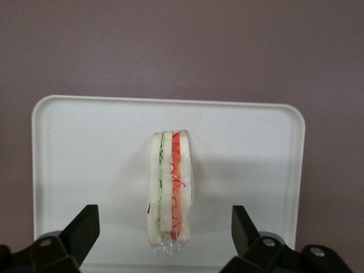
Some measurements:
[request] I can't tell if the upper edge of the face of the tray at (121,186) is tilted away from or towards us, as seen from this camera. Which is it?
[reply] towards
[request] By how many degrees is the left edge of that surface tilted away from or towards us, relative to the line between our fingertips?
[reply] 1 deg towards
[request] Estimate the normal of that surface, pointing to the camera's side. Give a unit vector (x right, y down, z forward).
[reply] (0.02, 0.07, -1.00)
